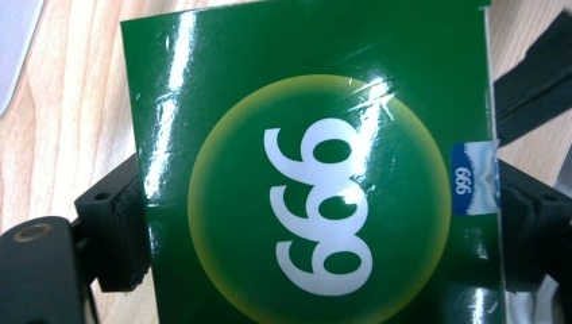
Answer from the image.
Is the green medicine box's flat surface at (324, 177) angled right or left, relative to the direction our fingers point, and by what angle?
Left by 3 degrees.
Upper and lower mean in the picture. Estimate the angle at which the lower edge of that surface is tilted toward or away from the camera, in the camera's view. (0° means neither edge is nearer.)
Away by 10 degrees.
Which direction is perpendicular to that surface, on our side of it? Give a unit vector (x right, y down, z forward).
x=-0.05, y=0.12, z=-0.99
